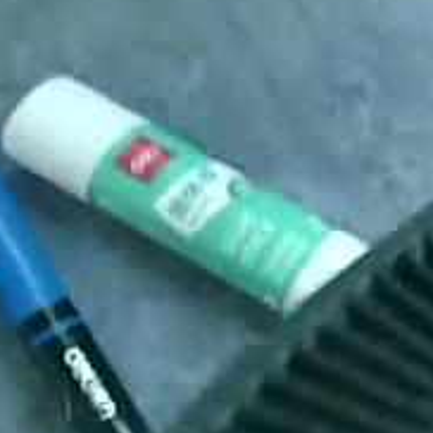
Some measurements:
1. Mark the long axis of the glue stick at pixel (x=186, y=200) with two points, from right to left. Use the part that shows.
(x=341, y=289) and (x=18, y=104)
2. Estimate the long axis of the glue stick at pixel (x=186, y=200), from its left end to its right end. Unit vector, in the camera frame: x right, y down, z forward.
[0.80, 0.51, -0.33]
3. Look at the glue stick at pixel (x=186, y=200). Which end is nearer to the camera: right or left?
The right end.
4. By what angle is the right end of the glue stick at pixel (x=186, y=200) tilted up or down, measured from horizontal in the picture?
Down by 30°.
